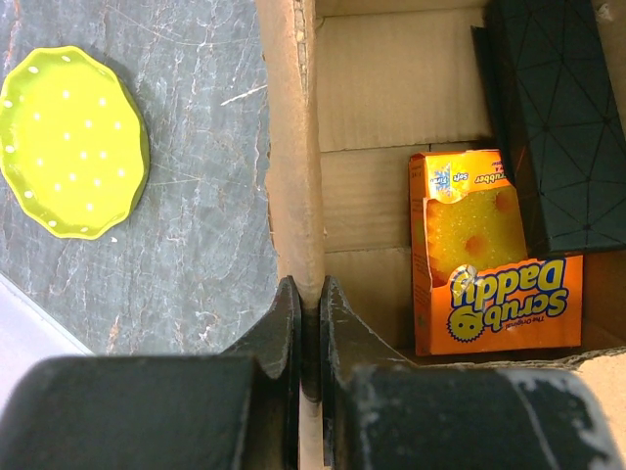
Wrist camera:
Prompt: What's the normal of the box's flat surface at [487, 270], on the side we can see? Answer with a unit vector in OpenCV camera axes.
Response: (-0.06, 0.09, -0.99)

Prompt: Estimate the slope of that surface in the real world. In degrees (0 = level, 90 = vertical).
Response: 15 deg.

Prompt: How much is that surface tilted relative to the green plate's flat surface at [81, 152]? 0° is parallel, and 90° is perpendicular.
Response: 14 deg.

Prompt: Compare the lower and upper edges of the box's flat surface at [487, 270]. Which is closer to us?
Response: Upper.

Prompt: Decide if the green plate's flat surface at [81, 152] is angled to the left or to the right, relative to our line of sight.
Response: Left.

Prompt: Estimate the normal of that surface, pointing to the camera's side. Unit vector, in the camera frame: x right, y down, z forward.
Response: (-0.28, 0.19, -0.94)

